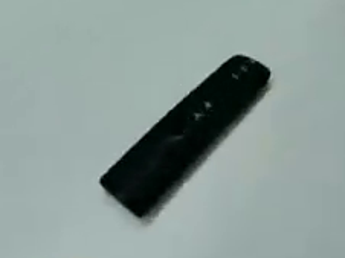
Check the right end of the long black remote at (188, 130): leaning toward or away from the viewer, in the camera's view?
Away from the viewer.
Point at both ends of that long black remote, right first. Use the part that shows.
(259, 60) and (118, 201)
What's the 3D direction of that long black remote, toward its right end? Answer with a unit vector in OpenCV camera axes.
[0.67, -0.64, 0.36]
